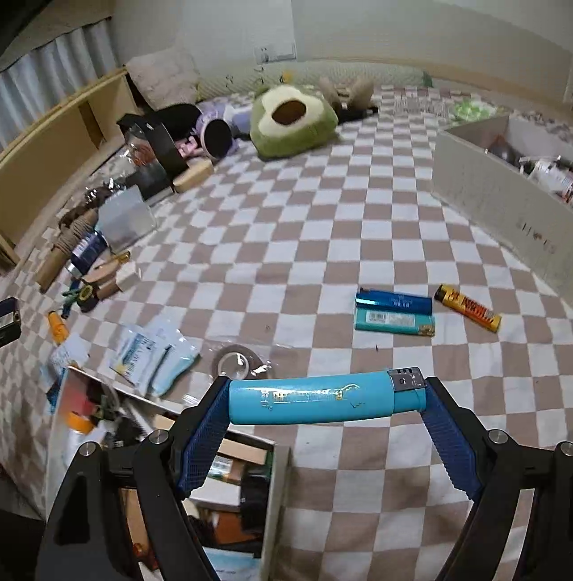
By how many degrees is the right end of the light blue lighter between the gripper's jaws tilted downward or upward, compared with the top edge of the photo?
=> up by 5°
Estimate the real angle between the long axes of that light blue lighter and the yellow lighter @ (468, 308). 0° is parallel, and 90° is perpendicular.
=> 45°
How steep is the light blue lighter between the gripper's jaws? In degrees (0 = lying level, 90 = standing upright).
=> 3°
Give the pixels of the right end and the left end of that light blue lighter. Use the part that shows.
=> (427, 387) and (227, 405)
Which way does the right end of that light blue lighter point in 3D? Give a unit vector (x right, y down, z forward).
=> [0.99, -0.09, -0.12]
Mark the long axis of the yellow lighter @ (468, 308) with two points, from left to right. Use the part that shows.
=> (436, 289) and (499, 327)
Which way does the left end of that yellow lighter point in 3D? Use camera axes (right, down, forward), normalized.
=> [-0.69, -0.47, 0.55]
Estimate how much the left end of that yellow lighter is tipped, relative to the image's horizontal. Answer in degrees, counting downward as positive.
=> -32
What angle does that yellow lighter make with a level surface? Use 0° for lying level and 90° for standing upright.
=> 0°
